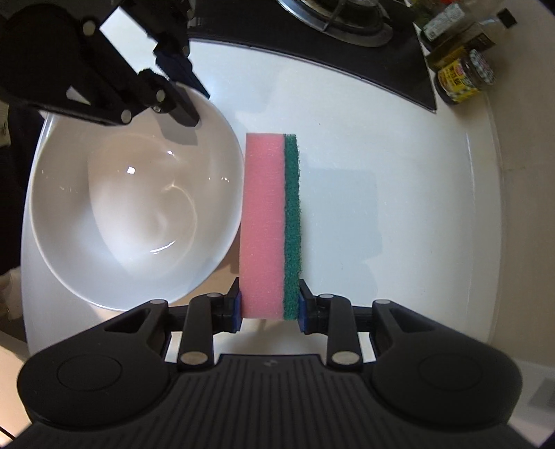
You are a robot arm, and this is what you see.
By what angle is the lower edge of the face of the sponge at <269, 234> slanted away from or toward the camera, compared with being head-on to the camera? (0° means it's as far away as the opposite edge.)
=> 8° toward the camera
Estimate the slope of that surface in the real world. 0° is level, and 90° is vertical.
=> 19°
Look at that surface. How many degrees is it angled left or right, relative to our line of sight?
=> 3° left
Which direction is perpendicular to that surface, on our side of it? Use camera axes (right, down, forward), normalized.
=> [-0.02, -0.17, -0.98]
